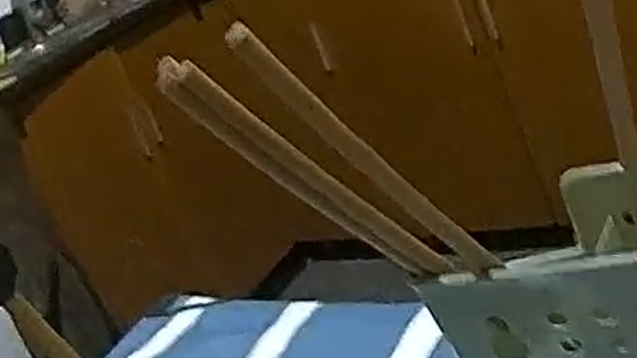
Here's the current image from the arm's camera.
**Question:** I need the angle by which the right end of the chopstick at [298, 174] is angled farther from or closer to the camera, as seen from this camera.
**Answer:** 20° farther from the camera

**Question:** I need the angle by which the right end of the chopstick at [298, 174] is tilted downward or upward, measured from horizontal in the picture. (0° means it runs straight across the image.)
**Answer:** 37° downward

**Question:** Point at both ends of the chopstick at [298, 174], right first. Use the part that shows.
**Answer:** [445, 278] and [160, 61]

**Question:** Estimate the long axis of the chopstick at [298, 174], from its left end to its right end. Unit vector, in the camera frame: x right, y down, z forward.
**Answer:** x=0.76, y=0.54, z=0.35

